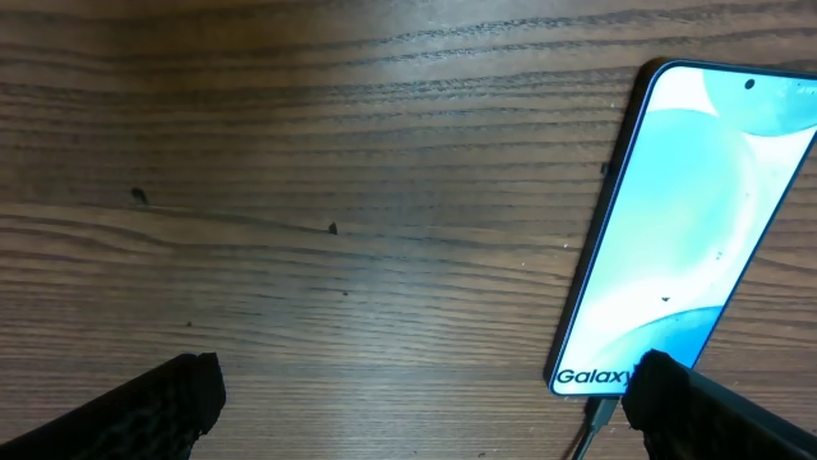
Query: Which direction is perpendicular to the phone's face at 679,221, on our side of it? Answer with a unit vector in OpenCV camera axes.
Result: (0.08, 0.45, -0.89)
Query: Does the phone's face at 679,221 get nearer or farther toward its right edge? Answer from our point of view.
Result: farther
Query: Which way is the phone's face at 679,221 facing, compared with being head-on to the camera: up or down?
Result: down
